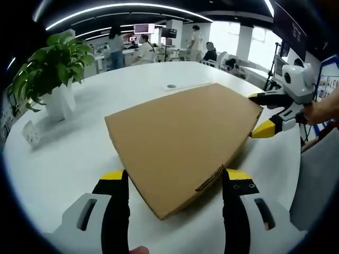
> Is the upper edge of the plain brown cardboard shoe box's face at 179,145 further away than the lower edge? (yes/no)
yes
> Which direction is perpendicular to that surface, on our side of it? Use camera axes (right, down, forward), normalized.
(0.05, -0.72, -0.69)
